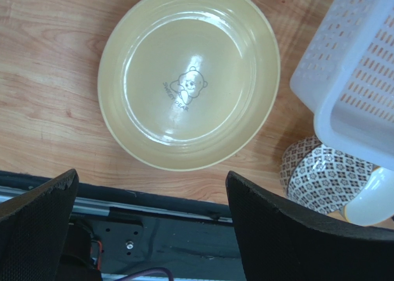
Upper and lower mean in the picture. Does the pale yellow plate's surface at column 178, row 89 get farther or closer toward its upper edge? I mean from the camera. closer
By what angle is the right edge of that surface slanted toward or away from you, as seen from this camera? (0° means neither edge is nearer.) away from me by 14°
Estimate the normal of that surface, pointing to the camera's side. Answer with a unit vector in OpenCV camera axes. (0.30, 0.40, -0.87)
